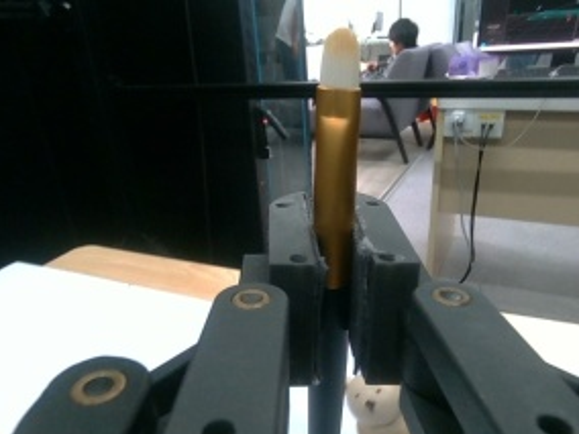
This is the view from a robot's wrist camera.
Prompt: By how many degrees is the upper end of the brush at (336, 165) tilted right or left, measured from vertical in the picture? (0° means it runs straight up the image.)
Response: Right by 3°

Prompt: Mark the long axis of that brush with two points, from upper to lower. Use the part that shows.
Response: (343, 29) and (330, 288)

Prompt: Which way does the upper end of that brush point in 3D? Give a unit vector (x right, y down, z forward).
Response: (0.03, -0.99, -0.10)

